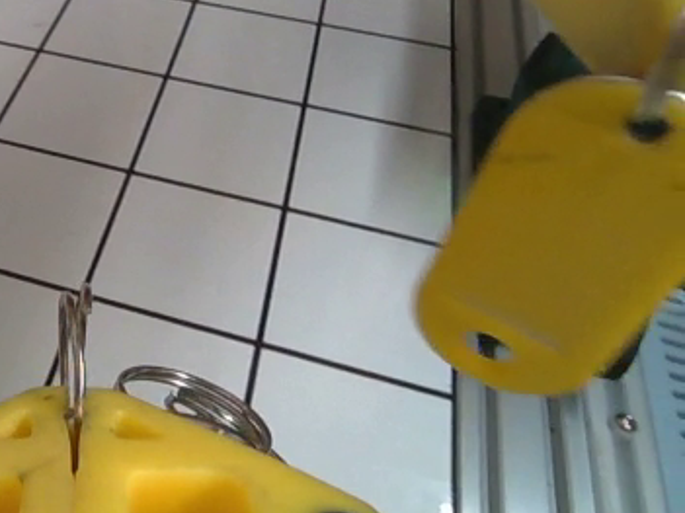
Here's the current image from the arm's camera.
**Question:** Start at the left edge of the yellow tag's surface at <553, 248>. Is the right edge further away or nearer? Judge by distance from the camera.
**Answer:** Nearer.

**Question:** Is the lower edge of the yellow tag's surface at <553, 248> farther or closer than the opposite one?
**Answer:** Farther.

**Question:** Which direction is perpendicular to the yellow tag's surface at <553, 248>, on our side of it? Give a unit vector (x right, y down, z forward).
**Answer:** x=-0.55, y=0.39, z=-0.74

